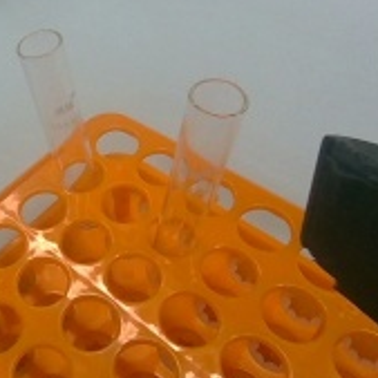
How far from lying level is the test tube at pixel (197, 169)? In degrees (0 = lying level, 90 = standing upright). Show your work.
Ends: upper (227, 81); lower (168, 254)
Axis, lower to upper (right, down, forward): (0.18, -0.55, -0.82)
Up: (0.09, -0.61, -0.79)
Result: 84°
